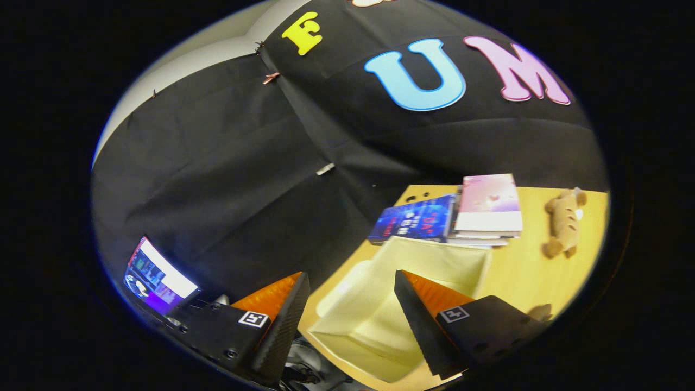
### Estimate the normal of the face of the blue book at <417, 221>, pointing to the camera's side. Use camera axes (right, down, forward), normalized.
(-0.59, -0.75, -0.29)

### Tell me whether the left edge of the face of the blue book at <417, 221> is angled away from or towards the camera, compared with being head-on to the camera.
away

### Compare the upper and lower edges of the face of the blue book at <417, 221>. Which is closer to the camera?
lower

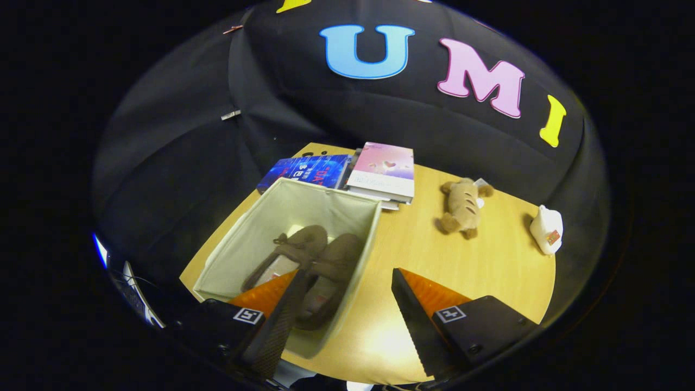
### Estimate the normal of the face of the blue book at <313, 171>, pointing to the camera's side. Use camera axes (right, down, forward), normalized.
(-0.16, -0.70, -0.69)

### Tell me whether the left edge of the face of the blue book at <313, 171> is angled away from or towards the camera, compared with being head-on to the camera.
away

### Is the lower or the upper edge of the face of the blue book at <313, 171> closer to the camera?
lower

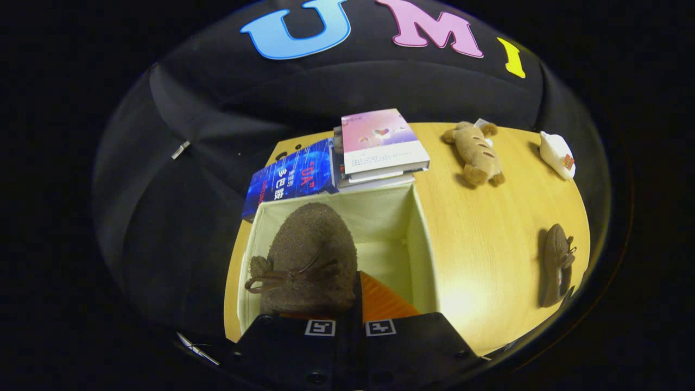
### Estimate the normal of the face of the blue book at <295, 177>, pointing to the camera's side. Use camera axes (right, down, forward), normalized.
(-0.37, -0.50, -0.79)

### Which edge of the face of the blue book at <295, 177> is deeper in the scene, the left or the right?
left

